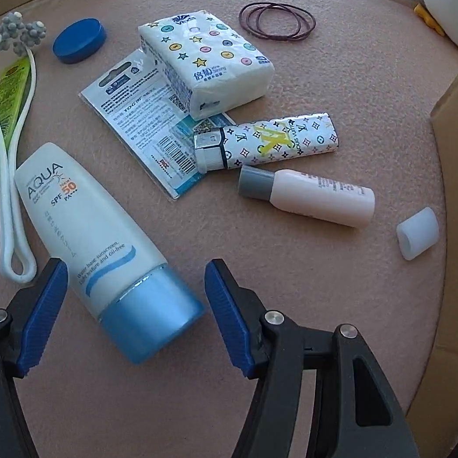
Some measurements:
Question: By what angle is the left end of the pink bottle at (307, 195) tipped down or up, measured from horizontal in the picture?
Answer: 13 degrees up

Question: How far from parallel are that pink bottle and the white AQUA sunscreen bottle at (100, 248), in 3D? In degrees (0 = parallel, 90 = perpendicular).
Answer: 30 degrees

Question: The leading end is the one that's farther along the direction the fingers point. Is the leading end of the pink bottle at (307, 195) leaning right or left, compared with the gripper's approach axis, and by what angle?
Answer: 59 degrees left

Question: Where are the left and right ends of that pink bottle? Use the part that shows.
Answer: (238, 180) and (374, 212)

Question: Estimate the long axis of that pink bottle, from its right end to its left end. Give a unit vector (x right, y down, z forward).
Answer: (-0.96, -0.25, 0.13)

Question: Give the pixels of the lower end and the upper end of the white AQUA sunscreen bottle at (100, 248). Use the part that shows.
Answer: (172, 340) and (33, 151)

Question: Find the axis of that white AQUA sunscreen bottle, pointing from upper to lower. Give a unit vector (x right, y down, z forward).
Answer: (0.70, 0.69, -0.15)

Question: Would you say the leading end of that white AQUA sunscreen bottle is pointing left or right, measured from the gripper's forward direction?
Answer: left

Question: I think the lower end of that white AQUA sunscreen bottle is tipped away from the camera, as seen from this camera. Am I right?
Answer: no

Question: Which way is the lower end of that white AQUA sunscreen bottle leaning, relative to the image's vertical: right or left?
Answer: right

